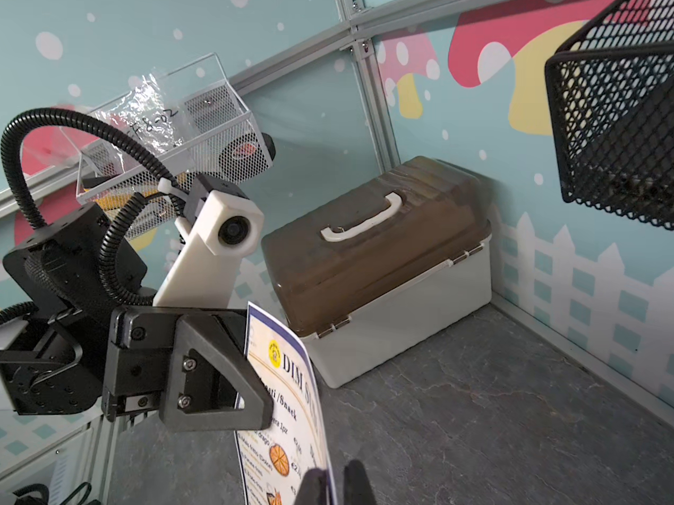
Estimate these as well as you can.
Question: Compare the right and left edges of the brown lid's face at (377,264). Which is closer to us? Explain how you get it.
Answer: Normal (right, down, forward): [0.27, 0.27, -0.92]
Result: the left edge

